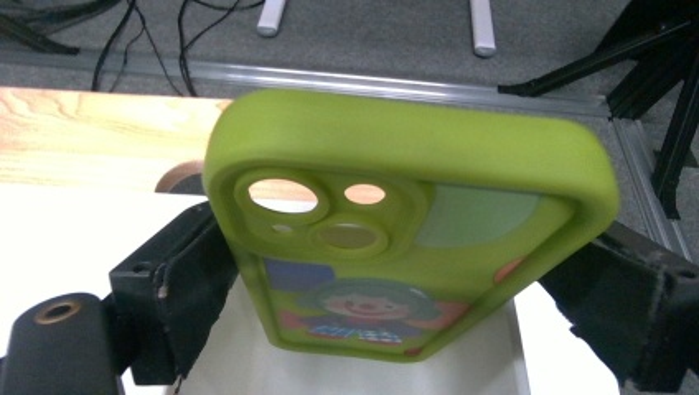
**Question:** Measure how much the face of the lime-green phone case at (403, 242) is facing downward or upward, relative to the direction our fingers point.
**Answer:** downward by 36°

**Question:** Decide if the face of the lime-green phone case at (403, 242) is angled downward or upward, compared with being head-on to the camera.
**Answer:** downward

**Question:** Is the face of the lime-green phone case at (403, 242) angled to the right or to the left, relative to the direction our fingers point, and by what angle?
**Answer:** to the left by 7°

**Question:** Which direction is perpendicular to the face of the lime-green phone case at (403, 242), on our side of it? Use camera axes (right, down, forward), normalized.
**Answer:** x=-0.10, y=0.79, z=-0.60

